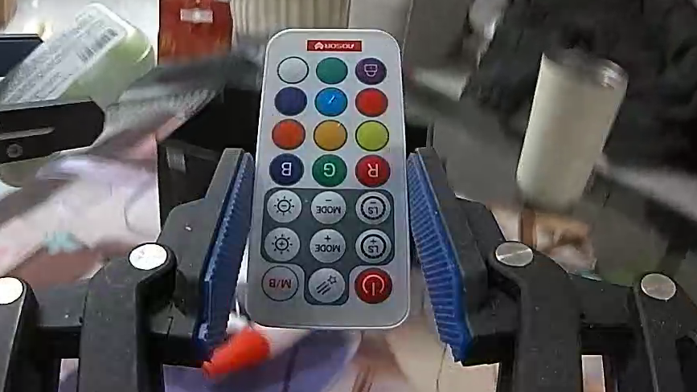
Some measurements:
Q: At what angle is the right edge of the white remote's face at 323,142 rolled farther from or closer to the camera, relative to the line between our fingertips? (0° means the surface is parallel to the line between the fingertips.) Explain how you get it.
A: Normal (right, down, forward): (0.00, -0.27, -0.96)
Line between the fingertips: (1.00, 0.00, 0.05)
Result: Closer by 2 deg.
